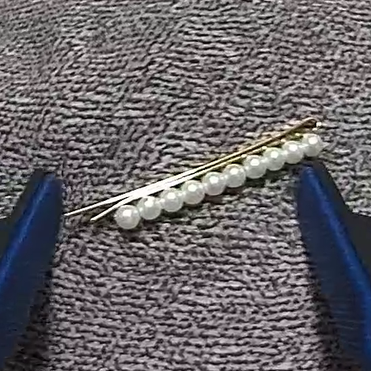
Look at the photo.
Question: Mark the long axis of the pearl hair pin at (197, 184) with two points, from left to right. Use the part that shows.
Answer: (69, 229) and (323, 132)

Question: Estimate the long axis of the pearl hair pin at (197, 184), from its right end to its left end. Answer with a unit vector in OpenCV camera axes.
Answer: (-0.93, 0.35, -0.14)

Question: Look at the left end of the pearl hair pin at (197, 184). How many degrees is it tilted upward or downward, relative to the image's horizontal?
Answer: 21° down.

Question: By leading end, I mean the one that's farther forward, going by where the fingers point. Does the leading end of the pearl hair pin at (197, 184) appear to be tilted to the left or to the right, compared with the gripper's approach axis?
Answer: Right.

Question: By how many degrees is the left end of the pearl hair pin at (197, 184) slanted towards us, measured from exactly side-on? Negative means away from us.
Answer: 10

